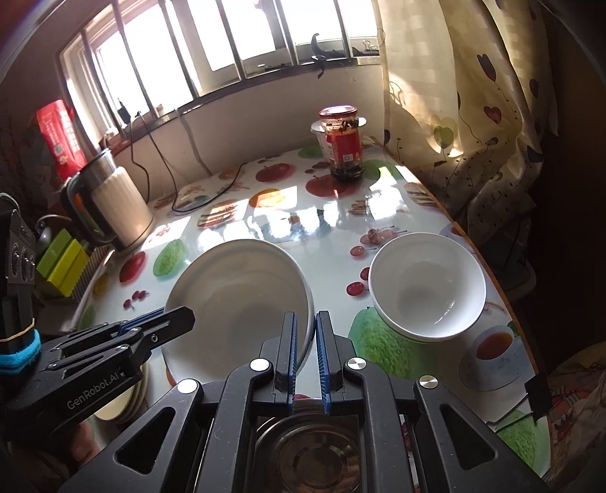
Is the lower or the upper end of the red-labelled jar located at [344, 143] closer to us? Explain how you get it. Ends: upper [339, 105]; lower [348, 181]
Axis, lower to upper (right, down, forward): [-0.19, -0.70, -0.69]
Result: upper
